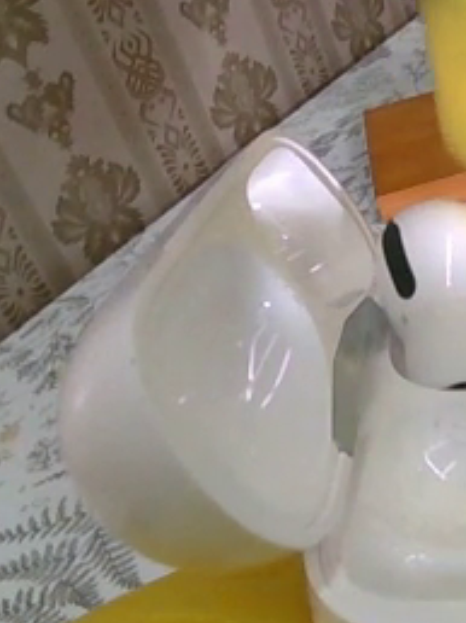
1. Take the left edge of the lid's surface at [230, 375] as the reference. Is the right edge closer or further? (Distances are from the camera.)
further
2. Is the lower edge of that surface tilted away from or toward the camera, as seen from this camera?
toward the camera
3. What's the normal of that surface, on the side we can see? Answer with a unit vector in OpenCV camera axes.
x=0.69, y=-0.58, z=-0.44
